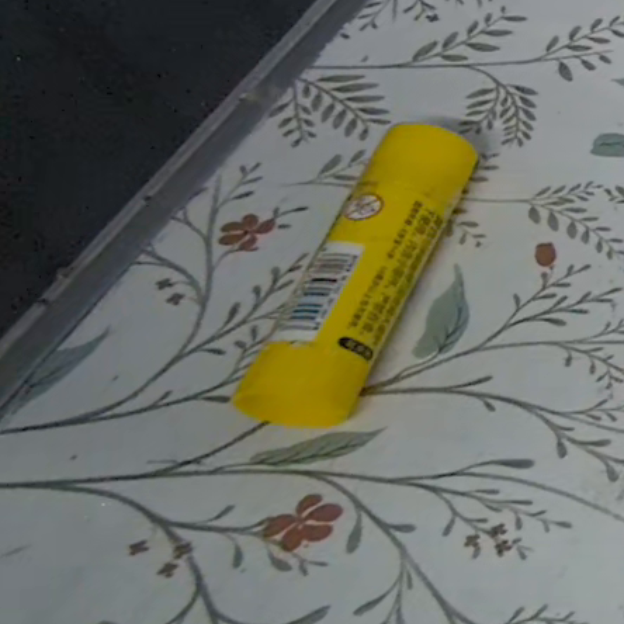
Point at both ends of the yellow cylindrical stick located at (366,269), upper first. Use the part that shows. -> (445,129) and (279,424)
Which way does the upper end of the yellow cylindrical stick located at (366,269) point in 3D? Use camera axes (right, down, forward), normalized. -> x=0.34, y=-0.86, z=0.37
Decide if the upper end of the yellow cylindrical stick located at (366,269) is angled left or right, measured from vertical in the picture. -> right
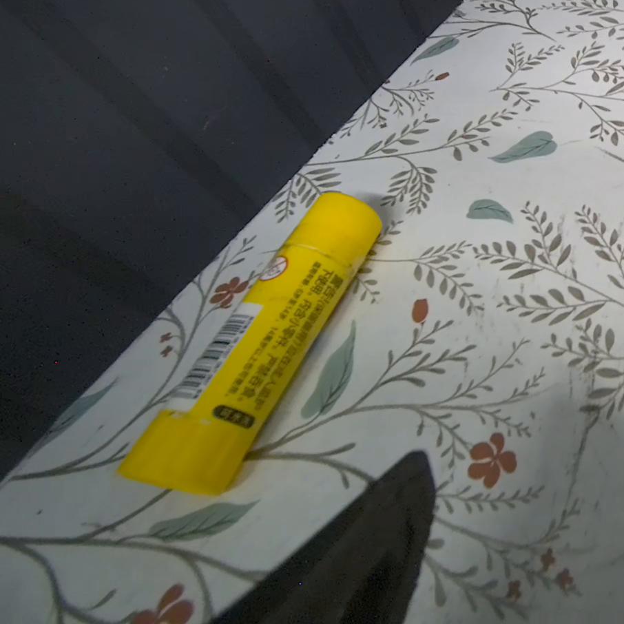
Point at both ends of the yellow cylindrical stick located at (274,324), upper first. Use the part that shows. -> (359,200) and (162,487)
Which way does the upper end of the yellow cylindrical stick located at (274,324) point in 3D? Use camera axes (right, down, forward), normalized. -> x=0.45, y=-0.85, z=0.29
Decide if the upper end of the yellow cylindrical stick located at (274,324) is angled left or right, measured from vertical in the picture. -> right
